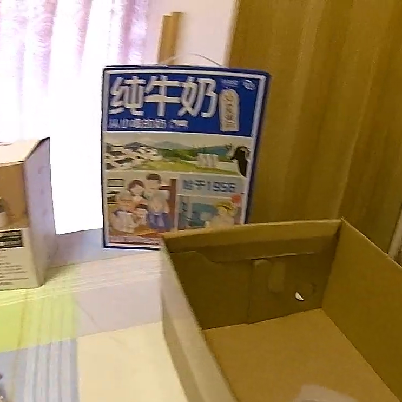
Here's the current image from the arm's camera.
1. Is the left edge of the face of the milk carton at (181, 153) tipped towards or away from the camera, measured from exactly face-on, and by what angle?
Away from the camera by 7 degrees
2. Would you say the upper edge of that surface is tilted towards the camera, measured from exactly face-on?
Yes
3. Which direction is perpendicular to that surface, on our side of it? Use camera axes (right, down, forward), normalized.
x=-0.06, y=0.34, z=-0.94
